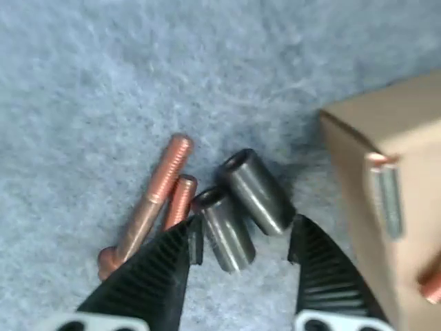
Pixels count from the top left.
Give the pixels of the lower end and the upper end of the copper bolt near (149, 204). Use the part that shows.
(106, 282) and (187, 136)
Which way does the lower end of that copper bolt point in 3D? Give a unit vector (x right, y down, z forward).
(-0.50, 0.82, 0.28)
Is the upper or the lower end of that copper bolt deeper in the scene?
lower
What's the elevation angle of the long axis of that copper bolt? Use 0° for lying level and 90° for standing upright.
2 deg
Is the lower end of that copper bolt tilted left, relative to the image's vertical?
yes
